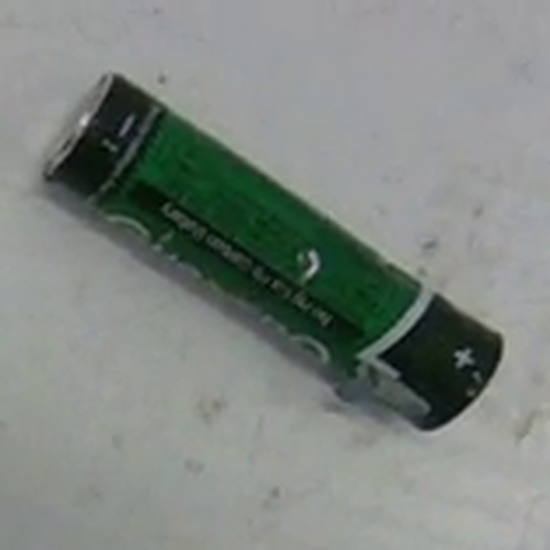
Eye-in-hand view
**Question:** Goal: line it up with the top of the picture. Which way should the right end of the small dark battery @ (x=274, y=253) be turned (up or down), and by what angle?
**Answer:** turn it up by 36 deg

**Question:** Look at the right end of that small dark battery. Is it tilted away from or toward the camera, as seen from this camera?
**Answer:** away from the camera

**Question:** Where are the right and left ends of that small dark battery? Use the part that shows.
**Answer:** (x=475, y=398) and (x=78, y=112)

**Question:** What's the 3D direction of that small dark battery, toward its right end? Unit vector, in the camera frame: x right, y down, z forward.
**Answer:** [0.77, 0.58, 0.26]

